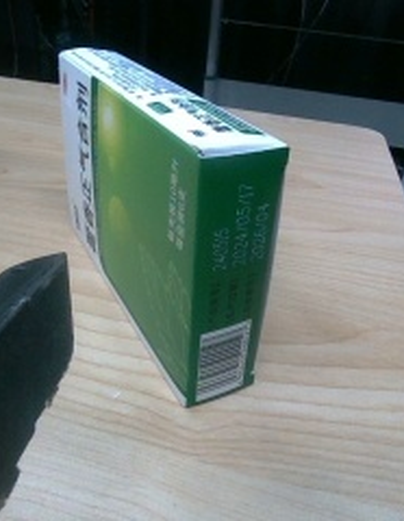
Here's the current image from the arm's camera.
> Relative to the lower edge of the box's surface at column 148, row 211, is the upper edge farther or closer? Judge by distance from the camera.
closer
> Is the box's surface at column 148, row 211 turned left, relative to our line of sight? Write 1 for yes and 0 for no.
1
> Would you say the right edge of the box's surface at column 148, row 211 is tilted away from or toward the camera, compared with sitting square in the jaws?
toward the camera
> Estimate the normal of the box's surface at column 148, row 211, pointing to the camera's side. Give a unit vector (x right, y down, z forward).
x=-0.87, y=0.20, z=-0.44
